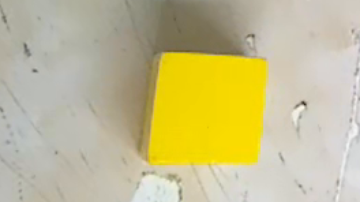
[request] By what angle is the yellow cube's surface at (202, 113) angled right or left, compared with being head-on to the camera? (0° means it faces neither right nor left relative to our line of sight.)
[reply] right by 5°
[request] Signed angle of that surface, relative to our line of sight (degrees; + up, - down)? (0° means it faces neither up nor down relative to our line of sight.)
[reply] -1
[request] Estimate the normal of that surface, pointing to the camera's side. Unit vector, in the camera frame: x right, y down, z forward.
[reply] [0.07, 0.00, -1.00]
